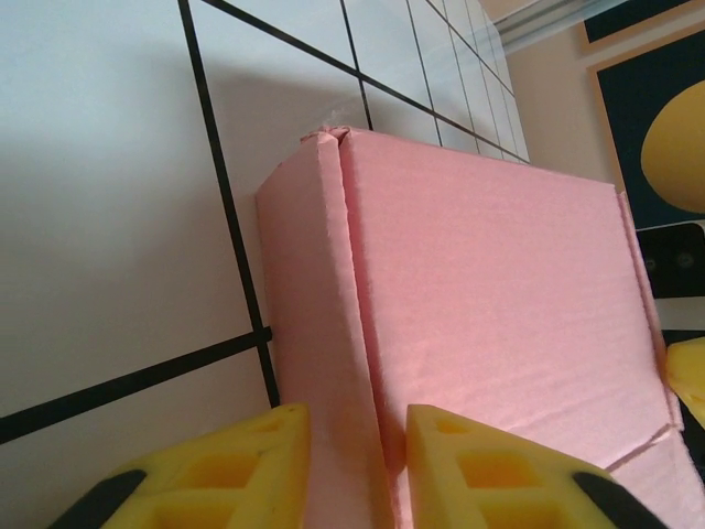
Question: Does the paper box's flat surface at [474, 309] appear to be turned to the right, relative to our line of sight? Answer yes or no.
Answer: Yes

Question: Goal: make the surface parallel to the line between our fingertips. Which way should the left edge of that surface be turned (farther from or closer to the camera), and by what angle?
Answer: Turn it farther from the camera by 36°

